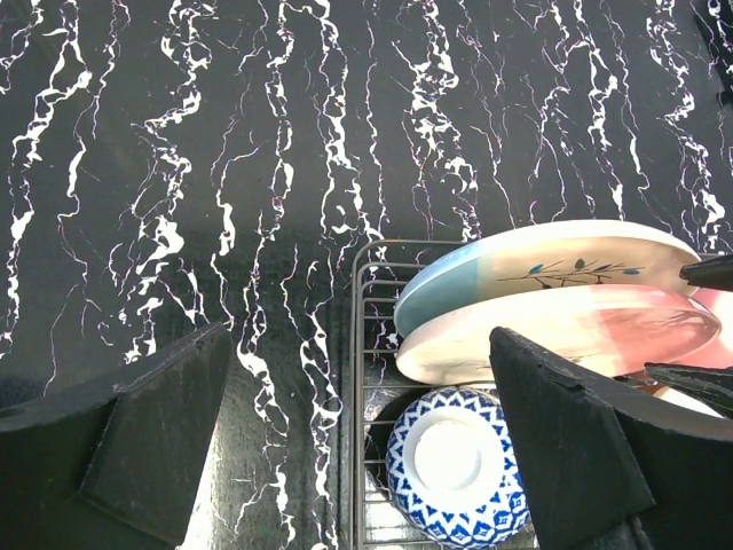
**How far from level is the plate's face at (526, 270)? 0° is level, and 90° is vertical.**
76°

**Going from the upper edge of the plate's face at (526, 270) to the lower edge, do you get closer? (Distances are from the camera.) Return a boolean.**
False

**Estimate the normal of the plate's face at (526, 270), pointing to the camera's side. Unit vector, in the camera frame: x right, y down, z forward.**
x=0.05, y=0.85, z=-0.52

